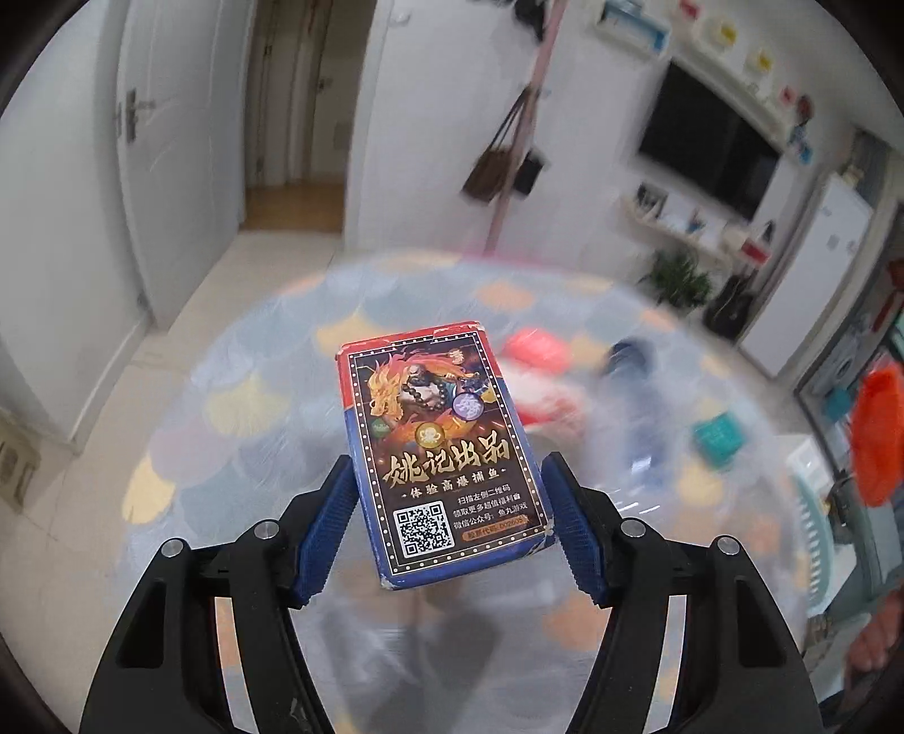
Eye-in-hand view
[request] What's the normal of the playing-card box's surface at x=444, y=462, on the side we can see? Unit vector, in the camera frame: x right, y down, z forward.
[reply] x=0.10, y=-0.55, z=-0.83
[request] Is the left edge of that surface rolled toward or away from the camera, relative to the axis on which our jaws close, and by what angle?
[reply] toward by 5°
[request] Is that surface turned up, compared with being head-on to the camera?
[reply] yes
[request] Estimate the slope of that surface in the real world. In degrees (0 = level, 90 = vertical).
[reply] 11°
